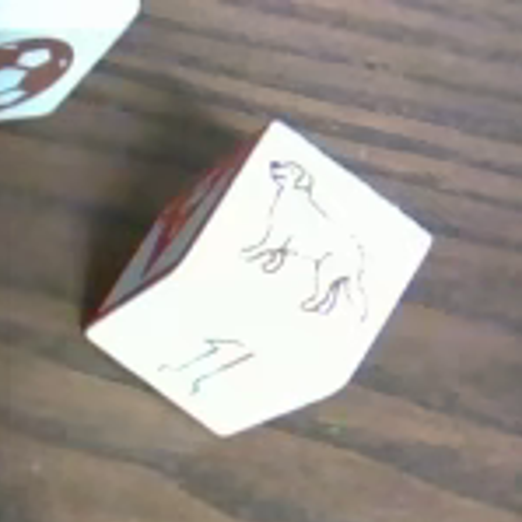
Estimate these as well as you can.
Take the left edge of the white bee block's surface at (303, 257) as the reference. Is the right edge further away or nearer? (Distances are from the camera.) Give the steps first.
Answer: Normal (right, down, forward): [0.57, -0.34, -0.75]
Result: further away
